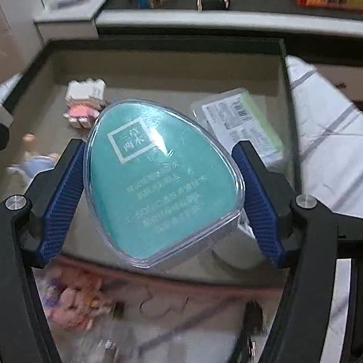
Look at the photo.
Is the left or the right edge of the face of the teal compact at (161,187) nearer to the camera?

The right edge.

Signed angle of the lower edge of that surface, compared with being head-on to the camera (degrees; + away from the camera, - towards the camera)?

-14

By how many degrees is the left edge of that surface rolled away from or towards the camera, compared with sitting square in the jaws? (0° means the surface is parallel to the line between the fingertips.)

Away from the camera by 12°.

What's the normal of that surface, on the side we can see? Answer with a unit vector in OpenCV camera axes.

(-0.13, -0.26, -0.96)

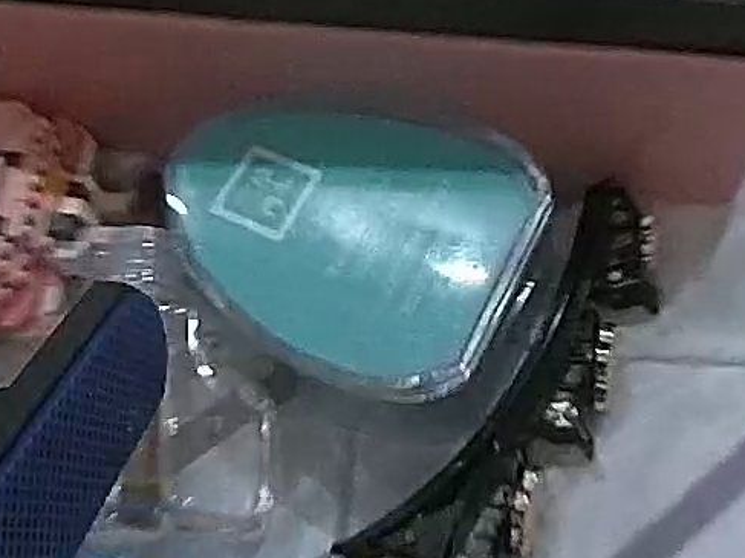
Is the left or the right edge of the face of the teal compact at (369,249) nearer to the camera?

The right edge.

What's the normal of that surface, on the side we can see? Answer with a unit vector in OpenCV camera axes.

(-0.16, -0.43, -0.89)

